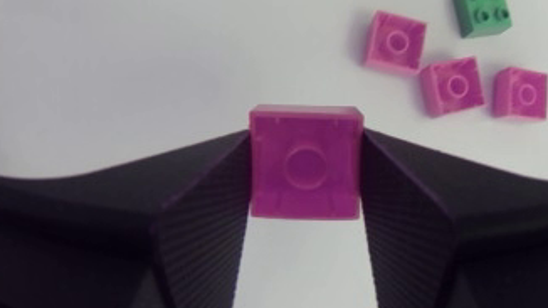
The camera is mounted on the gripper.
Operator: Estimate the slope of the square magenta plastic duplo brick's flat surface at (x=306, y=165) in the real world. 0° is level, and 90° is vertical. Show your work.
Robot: Normal (right, down, forward): (-0.11, 0.28, -0.95)
Up: (-0.06, 0.01, -1.00)
Result: 16°
